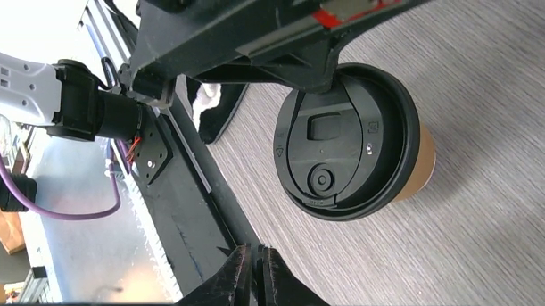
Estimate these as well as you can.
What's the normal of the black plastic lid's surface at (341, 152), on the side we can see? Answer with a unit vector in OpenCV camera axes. [-0.68, -0.05, -0.73]
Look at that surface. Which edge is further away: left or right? Left
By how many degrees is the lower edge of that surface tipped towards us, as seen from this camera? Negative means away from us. 4
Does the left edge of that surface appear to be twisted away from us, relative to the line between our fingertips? Yes
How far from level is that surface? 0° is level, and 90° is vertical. 7°
